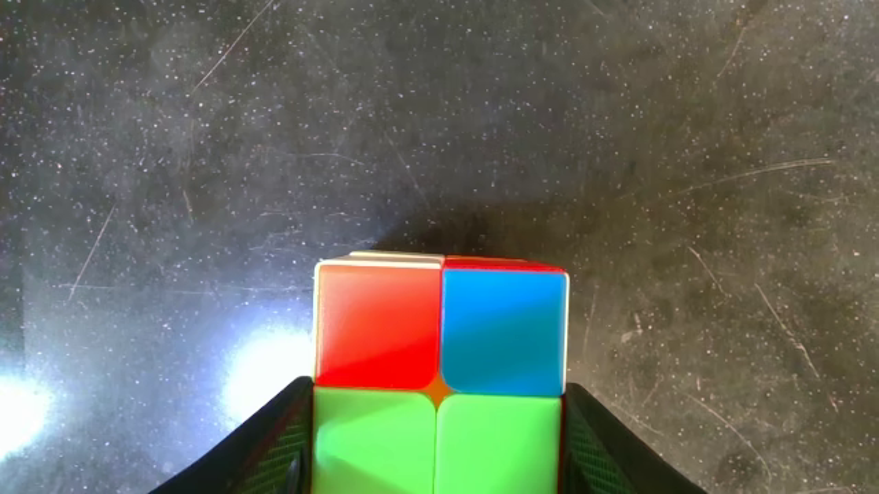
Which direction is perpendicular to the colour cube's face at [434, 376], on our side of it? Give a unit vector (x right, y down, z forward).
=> (-0.01, -0.06, -1.00)
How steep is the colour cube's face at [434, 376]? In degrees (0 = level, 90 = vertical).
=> 4 degrees
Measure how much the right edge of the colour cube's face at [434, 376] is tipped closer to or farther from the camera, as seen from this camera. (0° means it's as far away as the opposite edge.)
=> closer by 1 degree
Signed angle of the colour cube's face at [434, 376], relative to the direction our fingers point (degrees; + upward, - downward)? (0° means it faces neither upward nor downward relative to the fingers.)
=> 31
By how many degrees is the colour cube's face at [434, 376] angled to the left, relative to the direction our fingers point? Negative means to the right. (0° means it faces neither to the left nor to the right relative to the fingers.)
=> 1
